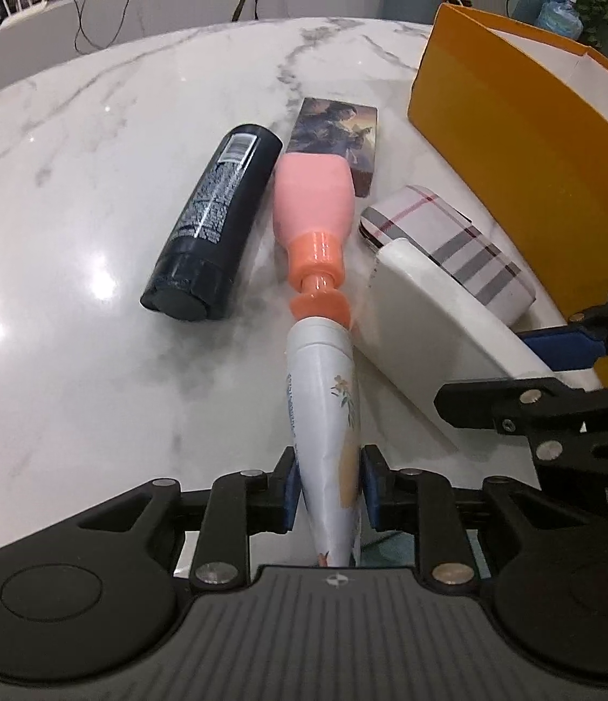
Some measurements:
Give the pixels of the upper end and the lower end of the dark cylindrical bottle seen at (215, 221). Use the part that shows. (260, 125) and (177, 319)
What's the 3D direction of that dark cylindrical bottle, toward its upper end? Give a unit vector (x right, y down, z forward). (0.16, -0.89, 0.42)
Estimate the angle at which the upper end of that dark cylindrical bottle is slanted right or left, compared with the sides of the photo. 23 degrees right
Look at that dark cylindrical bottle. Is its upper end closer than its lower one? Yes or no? no
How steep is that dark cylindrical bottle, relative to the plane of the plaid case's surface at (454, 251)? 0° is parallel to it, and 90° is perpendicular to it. 1 degree
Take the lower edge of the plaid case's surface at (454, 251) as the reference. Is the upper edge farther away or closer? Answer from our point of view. farther away
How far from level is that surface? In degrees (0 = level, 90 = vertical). 1 degree
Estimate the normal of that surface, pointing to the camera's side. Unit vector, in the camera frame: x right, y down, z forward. (0.06, -0.41, -0.91)
